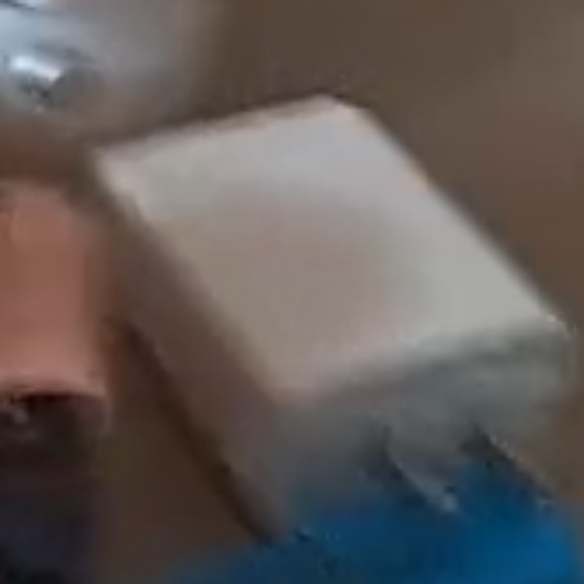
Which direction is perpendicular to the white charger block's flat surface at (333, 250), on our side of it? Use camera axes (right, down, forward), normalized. (0.08, -0.77, -0.64)
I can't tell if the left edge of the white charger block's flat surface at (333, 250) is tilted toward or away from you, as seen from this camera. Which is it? Toward me.
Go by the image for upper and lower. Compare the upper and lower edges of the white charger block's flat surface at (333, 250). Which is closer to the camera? The lower edge.
